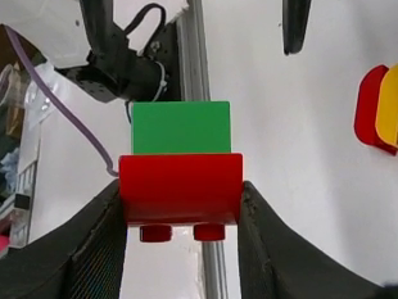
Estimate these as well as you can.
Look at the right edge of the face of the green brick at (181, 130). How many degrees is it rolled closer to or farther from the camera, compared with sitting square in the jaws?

farther by 3°

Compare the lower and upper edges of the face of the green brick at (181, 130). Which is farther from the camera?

upper

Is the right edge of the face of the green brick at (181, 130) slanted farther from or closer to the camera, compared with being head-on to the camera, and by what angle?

farther by 1°

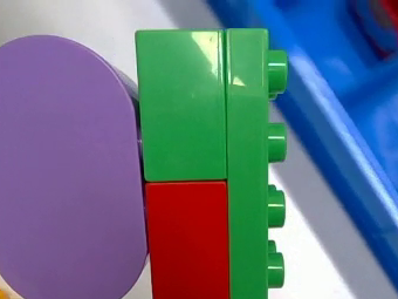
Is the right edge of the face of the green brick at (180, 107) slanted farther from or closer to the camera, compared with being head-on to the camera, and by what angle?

closer by 3°

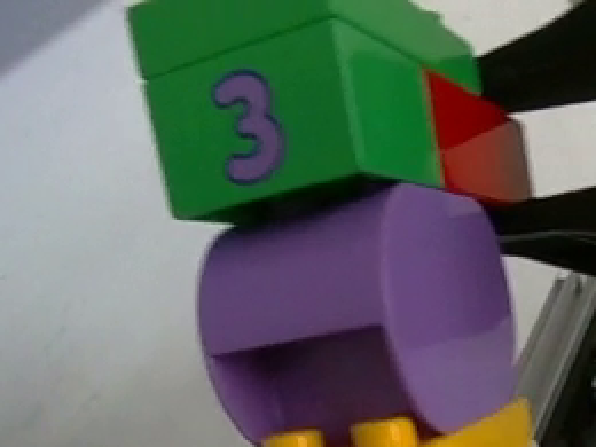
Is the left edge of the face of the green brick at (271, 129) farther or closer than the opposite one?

farther

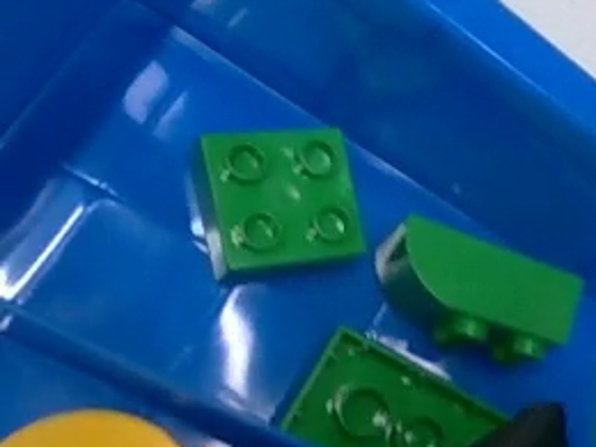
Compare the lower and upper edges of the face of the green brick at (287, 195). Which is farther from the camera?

upper

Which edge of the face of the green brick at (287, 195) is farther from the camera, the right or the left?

right

